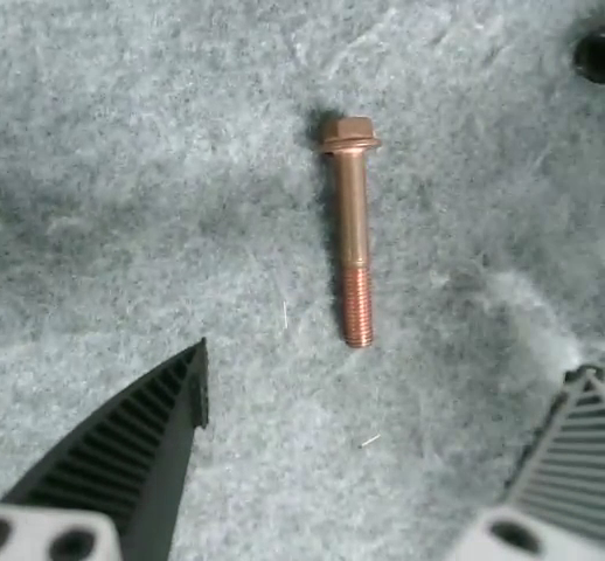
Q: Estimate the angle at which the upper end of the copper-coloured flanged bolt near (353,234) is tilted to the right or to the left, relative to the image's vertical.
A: left by 3 degrees
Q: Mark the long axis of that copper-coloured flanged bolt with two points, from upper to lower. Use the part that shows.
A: (348,117) and (359,347)
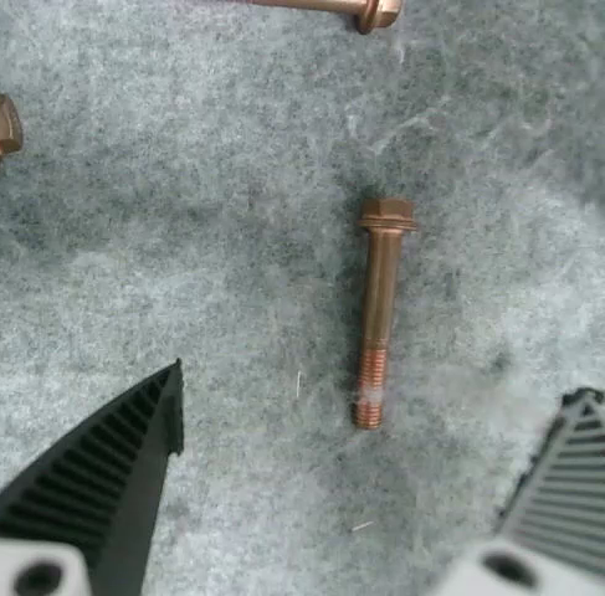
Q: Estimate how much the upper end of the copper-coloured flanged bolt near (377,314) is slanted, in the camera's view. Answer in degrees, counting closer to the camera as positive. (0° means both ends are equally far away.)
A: 7
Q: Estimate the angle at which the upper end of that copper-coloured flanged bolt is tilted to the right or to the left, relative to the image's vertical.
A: right by 6 degrees
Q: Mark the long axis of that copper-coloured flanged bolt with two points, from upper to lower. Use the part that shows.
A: (389,198) and (366,429)
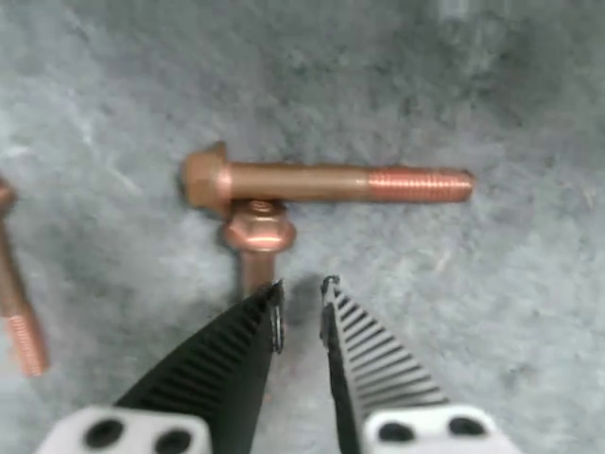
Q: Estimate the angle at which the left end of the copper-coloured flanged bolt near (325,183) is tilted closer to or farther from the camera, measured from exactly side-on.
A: closer by 5 degrees
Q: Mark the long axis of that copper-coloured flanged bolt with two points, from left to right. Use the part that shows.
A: (181,179) and (473,187)
